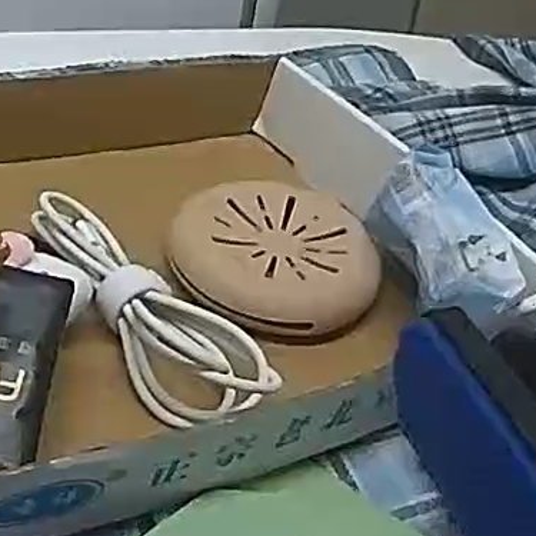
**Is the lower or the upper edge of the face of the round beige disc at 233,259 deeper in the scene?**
the upper edge

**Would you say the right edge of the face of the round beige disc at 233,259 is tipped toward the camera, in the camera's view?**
no

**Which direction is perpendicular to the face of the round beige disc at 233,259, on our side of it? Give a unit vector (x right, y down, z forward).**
[0.22, -0.76, -0.61]

